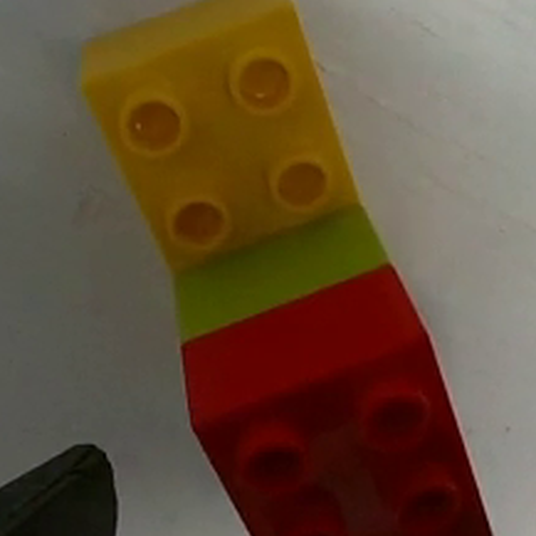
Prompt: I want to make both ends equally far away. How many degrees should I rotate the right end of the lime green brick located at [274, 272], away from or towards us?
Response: Turn it away from us by 2°

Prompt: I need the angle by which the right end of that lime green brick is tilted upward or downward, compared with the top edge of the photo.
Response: Up by 22°

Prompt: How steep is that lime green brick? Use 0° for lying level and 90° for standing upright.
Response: 1°

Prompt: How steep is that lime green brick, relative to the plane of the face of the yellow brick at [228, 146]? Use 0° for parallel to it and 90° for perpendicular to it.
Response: 3°

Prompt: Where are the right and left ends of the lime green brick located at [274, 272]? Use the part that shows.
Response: [377, 232] and [171, 313]

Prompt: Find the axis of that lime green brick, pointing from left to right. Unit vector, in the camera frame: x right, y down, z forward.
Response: (0.93, -0.37, -0.04)

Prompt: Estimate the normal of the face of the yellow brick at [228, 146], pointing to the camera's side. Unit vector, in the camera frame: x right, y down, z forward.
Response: (0.06, 0.40, -0.92)

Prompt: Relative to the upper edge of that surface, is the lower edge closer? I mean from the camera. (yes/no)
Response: No

